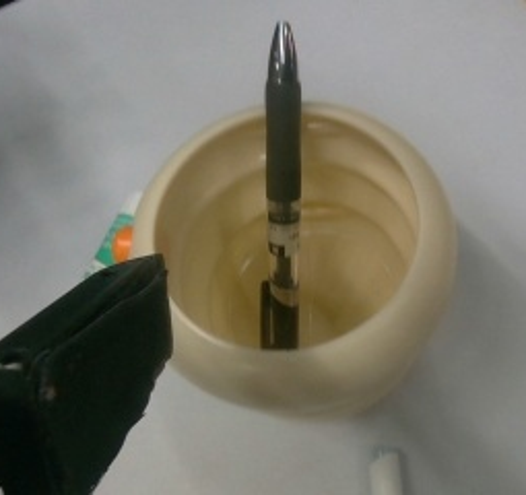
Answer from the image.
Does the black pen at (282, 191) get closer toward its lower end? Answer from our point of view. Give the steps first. Ends: lower (282, 347); upper (283, 21)
Axis, upper to lower (right, down, forward): x=0.02, y=0.88, z=0.47
Result: No
